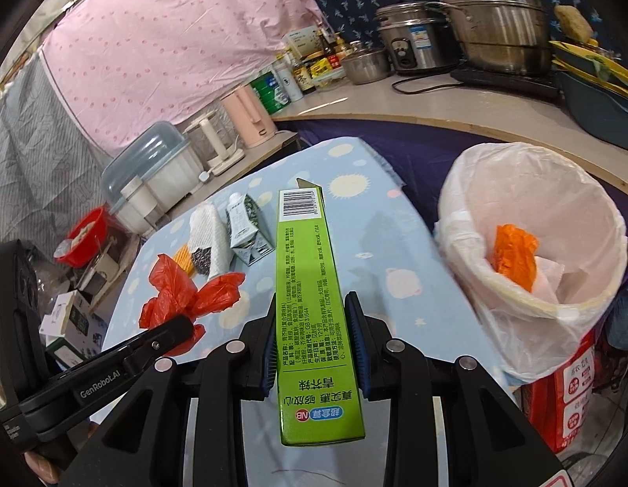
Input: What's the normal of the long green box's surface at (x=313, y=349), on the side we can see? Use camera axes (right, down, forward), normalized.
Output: (-0.05, -0.66, -0.75)
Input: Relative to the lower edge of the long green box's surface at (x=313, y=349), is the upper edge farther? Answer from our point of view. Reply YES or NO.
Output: YES
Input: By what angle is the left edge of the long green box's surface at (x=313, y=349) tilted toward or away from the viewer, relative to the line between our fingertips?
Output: Away by 3°
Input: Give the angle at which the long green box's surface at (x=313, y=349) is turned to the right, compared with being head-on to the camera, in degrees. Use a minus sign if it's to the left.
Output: -3
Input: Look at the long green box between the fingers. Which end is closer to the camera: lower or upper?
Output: Lower
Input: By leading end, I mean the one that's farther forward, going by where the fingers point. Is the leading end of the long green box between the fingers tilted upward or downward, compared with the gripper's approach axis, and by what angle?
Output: Up by 32°
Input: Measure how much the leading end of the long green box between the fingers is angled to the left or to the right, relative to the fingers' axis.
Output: Left by 6°
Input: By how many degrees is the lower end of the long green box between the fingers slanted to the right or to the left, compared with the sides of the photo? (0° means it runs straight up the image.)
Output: Right by 5°
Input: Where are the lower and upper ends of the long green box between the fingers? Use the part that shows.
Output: (x=323, y=445) and (x=298, y=179)
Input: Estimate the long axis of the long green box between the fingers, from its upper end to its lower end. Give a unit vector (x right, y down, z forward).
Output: (0.09, 0.74, -0.67)
